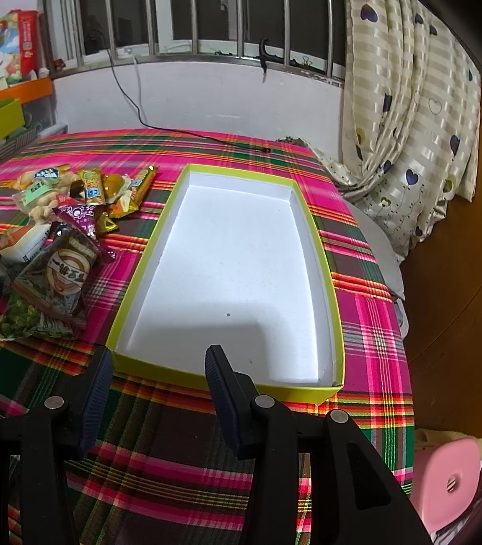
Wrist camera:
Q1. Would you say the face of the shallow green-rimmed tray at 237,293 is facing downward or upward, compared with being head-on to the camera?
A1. Up

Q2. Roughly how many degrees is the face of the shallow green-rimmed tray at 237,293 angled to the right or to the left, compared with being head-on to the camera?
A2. Right by 13°

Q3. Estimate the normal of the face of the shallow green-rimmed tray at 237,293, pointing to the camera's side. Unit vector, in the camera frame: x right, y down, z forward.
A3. (0.18, -0.69, -0.70)

